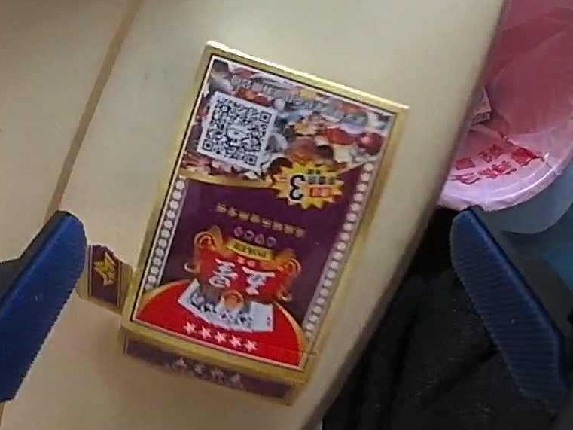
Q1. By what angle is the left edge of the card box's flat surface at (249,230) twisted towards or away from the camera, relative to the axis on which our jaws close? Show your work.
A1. Normal (right, down, forward): (0.07, 0.23, -0.97)
Line between the fingertips: (1.00, 0.00, 0.04)
Result: 1 deg towards the camera

